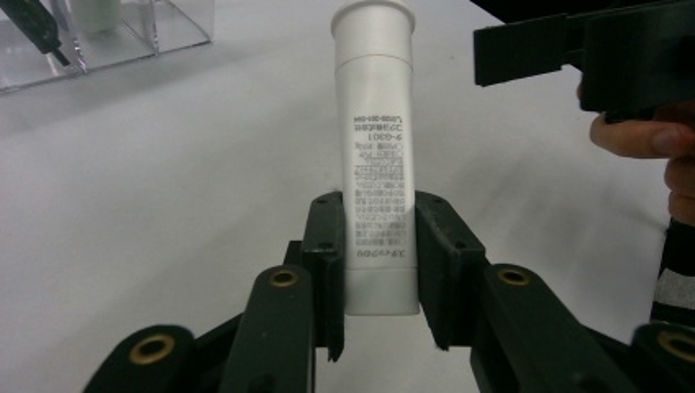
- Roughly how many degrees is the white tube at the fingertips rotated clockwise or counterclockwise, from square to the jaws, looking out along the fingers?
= CCW by 1 deg
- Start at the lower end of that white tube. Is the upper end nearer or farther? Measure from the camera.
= Farther
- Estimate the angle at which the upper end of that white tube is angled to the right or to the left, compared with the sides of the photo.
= Left by 1 deg
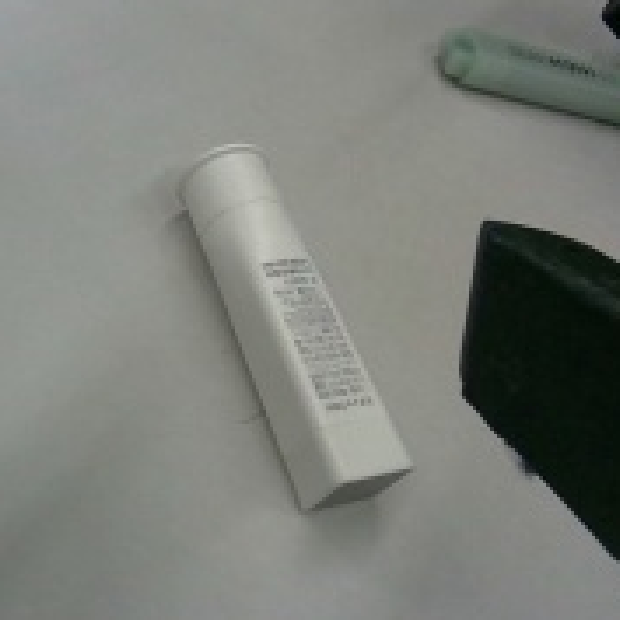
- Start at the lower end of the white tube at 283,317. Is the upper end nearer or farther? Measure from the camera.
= Farther
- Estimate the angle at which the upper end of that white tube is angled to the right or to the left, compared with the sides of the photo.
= Left by 24 deg
